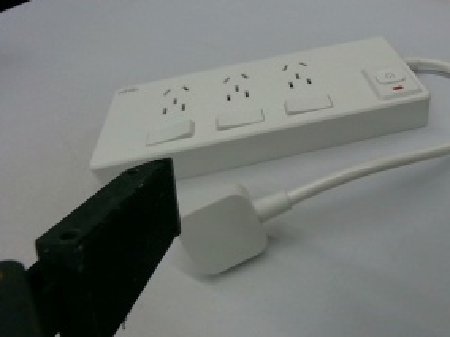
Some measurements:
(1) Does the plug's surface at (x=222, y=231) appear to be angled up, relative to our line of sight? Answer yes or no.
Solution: no
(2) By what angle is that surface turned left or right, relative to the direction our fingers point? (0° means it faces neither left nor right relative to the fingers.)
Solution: 17 degrees right
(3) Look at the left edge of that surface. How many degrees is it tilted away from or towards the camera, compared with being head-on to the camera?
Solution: 6 degrees towards the camera
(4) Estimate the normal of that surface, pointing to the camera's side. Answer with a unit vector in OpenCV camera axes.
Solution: x=0.08, y=0.32, z=-0.94
